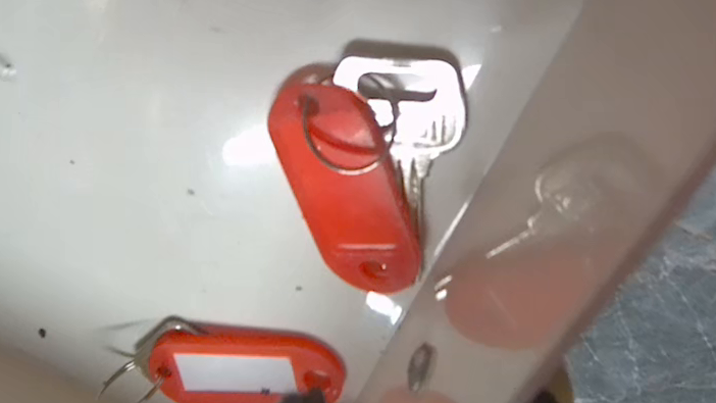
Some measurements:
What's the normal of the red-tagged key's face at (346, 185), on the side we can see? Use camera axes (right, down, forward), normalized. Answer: (-0.27, 0.63, -0.73)
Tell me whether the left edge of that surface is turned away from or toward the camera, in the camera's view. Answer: Away
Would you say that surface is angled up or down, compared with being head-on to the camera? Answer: Down
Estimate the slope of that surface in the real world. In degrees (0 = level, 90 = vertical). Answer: 1°
